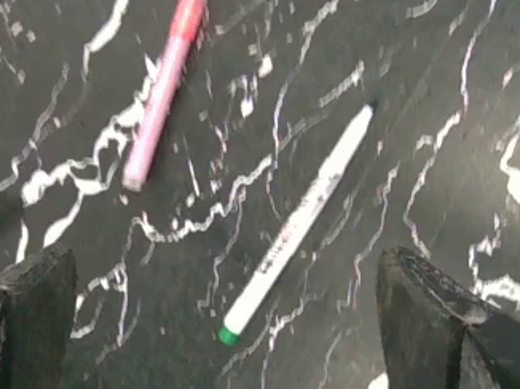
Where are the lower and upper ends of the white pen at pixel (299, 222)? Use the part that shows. (223, 342) and (375, 103)
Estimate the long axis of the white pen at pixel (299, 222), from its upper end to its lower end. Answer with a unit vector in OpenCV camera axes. [-0.53, 0.84, 0.09]
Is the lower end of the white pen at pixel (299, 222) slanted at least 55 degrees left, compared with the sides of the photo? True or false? False.
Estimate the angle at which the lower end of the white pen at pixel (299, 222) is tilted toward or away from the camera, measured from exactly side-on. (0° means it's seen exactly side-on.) 6 degrees away.
